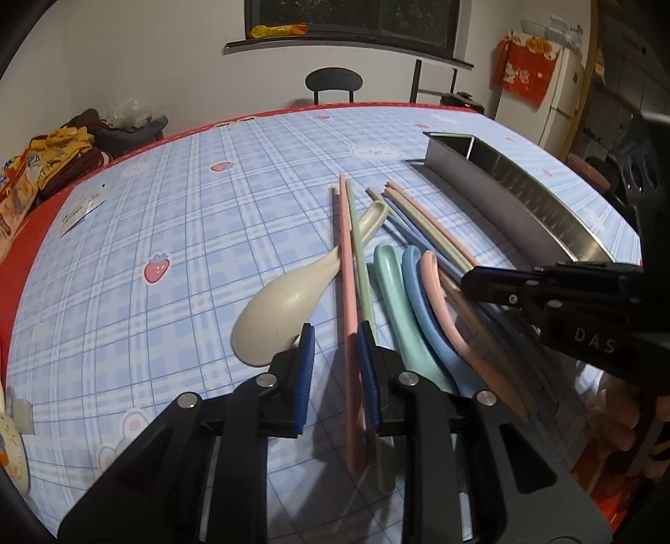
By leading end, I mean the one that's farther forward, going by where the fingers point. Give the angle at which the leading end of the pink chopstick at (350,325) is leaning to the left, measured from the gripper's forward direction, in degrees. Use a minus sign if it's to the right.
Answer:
1
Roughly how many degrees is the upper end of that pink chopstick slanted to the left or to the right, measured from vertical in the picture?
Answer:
to the left by 3 deg
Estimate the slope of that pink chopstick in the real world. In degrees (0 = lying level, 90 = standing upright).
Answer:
2 deg
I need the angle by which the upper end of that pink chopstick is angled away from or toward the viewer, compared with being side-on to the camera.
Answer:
away from the viewer by 39 deg
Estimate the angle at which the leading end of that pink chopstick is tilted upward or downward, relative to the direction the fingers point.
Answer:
upward by 35 deg
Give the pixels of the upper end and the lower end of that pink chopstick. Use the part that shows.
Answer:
(341,174) and (355,473)
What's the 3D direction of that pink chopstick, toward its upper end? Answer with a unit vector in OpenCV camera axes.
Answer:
x=-0.01, y=-0.78, z=0.62
